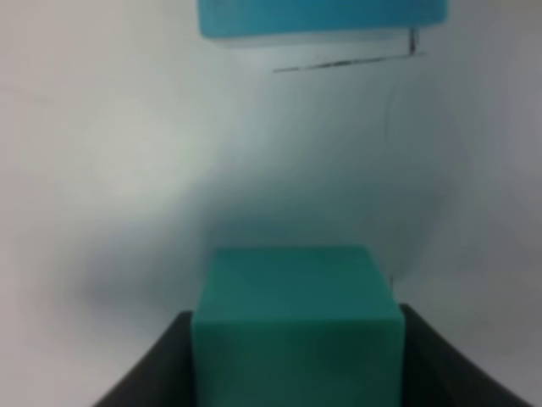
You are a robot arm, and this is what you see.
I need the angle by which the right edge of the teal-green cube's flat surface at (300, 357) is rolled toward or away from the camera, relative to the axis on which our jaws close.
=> 0 degrees
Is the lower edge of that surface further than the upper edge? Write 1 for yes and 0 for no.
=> 1
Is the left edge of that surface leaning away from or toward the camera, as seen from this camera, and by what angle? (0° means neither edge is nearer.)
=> toward by 5 degrees
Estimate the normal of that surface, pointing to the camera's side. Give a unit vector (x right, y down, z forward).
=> x=0.03, y=0.21, z=-0.98
